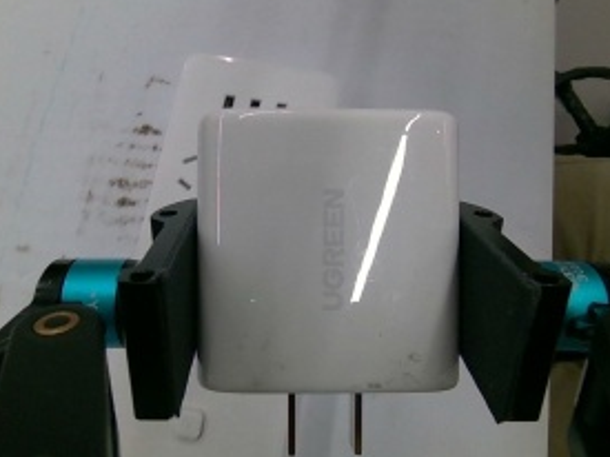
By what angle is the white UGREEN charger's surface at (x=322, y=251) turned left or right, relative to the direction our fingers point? 0 degrees
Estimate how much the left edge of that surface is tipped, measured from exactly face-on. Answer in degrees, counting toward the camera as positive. 5
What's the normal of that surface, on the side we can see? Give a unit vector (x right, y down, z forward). x=0.06, y=-0.01, z=-1.00
